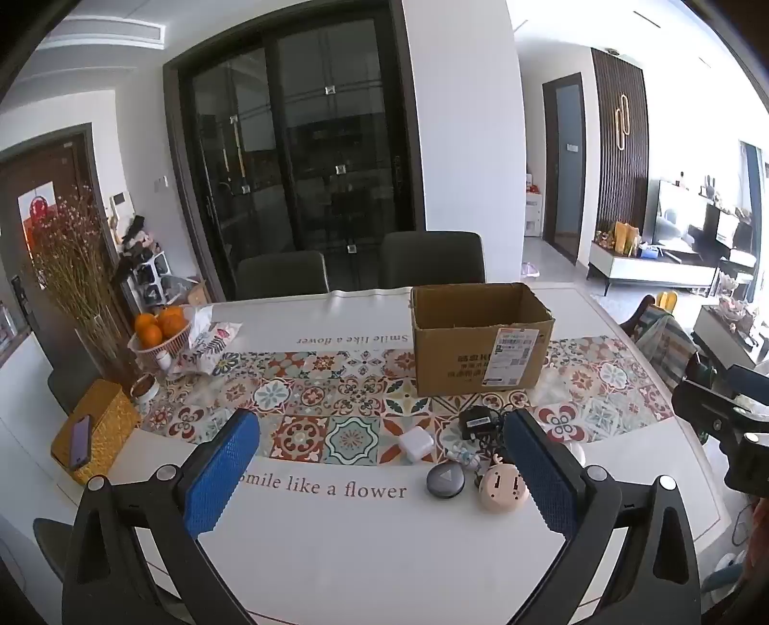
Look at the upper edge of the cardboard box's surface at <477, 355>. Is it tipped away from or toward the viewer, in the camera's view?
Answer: Toward.
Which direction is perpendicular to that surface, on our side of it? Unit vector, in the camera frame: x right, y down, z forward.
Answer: [-0.05, 0.53, -0.85]
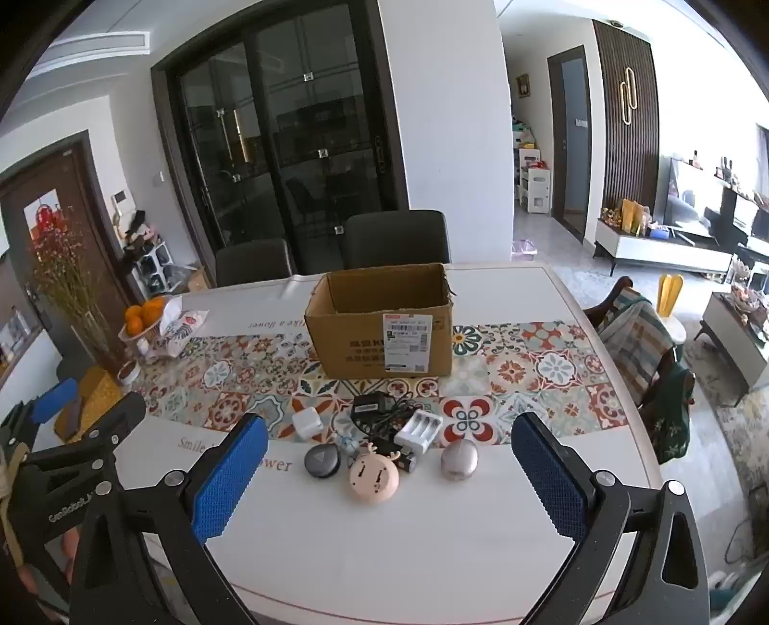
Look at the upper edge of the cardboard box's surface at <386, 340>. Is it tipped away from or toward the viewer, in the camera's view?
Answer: Toward.
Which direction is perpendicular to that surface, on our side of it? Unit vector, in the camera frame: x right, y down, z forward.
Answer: [-0.10, 0.60, -0.80]
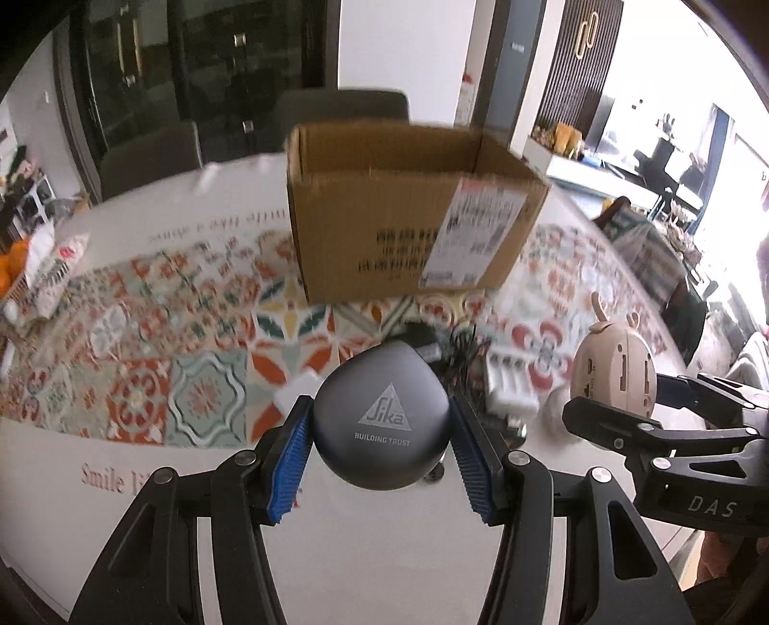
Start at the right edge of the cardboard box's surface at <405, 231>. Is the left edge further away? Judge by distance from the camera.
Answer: Nope.
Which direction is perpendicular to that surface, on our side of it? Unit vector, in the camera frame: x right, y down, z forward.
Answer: [0.18, 0.81, -0.56]
